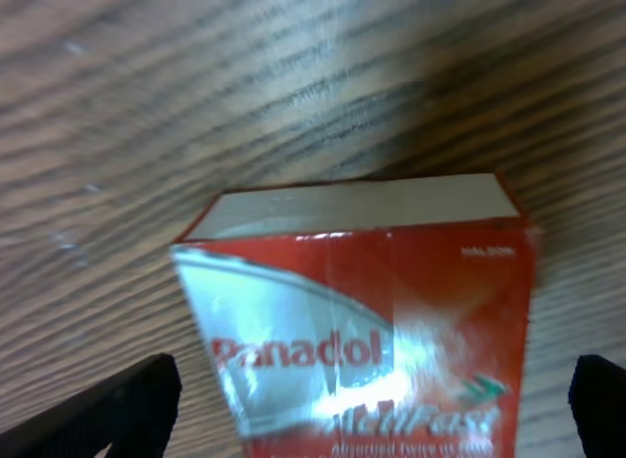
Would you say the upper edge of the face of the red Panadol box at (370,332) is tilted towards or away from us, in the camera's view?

towards us

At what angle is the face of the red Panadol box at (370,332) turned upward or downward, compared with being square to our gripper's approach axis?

upward by 3 deg

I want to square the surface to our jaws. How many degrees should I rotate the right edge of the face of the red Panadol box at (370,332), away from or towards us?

turn it away from us by 3 deg

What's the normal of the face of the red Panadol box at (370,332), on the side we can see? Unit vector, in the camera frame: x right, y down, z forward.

(-0.19, 0.37, -0.91)

